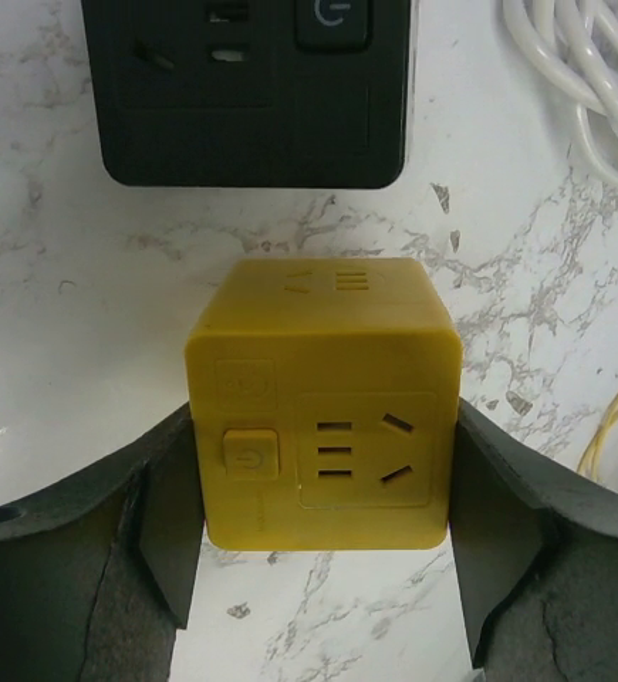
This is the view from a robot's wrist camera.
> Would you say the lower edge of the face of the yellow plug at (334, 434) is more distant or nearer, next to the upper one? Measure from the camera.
more distant
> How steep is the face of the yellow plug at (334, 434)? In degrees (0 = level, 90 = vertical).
33°
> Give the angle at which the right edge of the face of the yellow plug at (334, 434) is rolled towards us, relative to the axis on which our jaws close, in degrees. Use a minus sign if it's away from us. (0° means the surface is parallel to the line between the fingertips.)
-1
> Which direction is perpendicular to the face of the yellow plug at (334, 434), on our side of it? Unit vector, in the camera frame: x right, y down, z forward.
x=-0.02, y=0.32, z=-0.95
